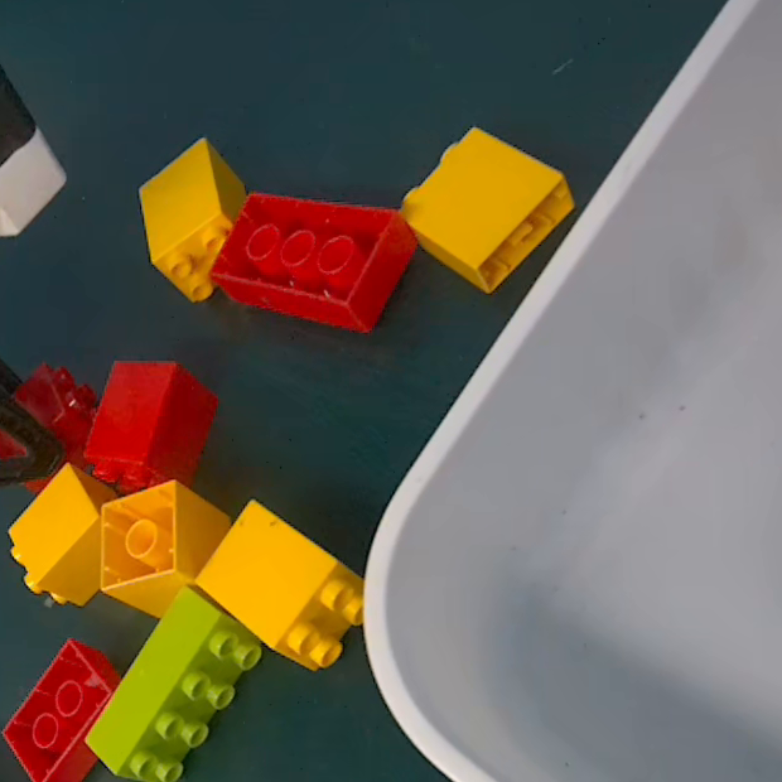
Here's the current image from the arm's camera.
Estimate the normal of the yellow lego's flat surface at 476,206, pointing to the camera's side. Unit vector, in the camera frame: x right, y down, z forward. x=-0.38, y=-0.39, z=-0.84
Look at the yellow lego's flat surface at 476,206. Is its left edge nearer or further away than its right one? Further away.
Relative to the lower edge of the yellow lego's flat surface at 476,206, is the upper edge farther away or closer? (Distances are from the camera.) Farther away.
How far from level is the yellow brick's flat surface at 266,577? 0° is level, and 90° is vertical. 2°.
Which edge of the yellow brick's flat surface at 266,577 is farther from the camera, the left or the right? Left.
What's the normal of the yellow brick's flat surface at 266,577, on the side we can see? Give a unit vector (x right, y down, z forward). x=-0.35, y=-0.42, z=-0.84
